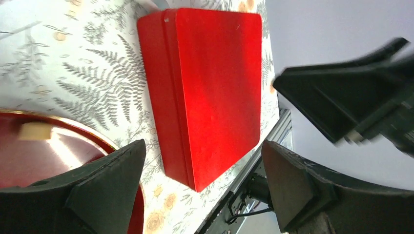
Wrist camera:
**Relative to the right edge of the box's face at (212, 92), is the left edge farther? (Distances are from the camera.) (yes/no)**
No

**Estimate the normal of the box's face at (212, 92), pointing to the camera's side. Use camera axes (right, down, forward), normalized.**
(0.75, 0.13, -0.65)

